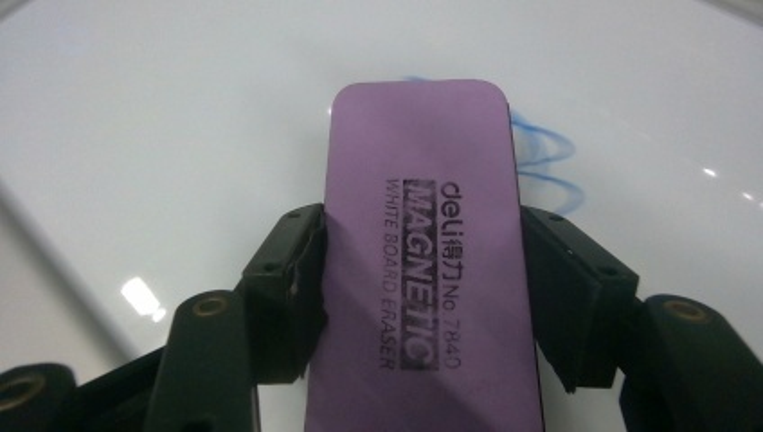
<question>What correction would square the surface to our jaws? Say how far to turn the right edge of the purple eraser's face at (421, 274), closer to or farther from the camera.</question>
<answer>turn it 5 degrees farther from the camera</answer>
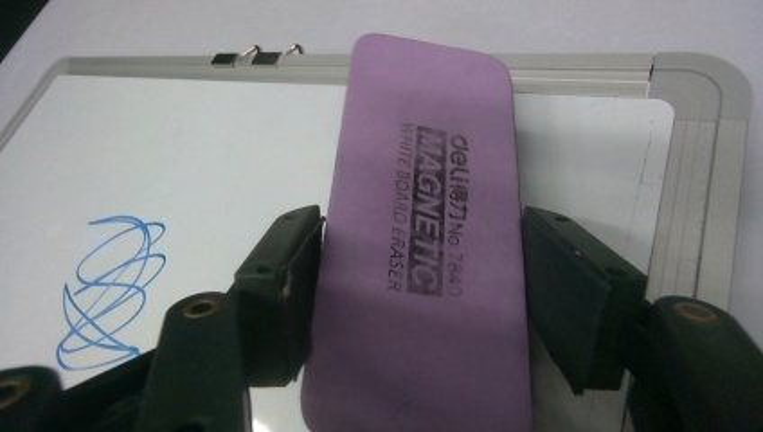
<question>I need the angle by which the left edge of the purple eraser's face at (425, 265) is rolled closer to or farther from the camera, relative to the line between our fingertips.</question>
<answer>3 degrees closer</answer>
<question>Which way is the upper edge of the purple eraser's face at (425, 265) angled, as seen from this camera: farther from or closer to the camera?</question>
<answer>farther</answer>
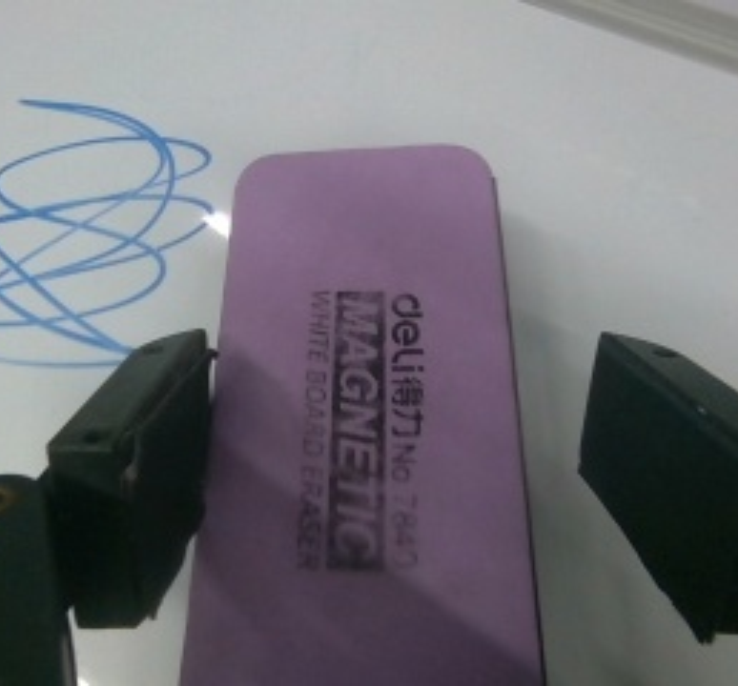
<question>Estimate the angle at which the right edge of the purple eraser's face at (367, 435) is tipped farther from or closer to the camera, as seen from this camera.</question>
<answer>6 degrees closer</answer>
